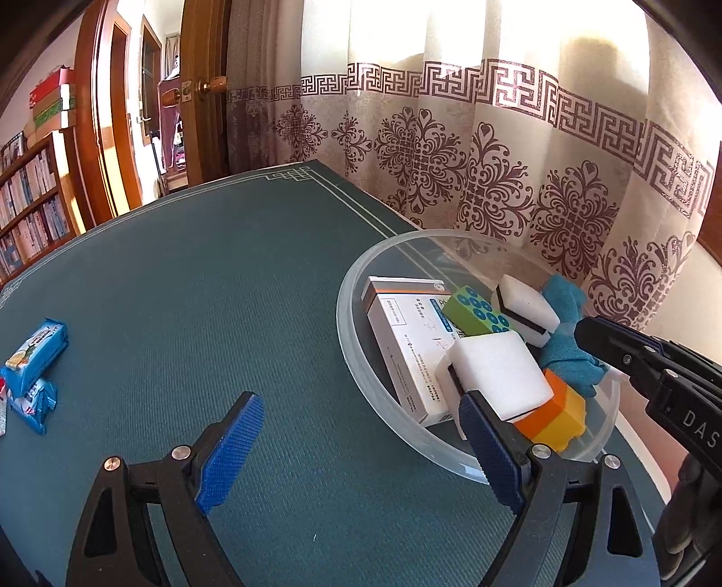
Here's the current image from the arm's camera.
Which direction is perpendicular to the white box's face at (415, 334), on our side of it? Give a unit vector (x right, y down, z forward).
x=0.25, y=-0.73, z=-0.64
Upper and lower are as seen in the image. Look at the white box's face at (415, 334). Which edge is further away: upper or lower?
Upper.
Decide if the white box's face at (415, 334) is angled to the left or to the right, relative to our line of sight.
Right.
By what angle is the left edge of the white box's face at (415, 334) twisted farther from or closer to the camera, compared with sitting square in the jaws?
Closer by 14°.
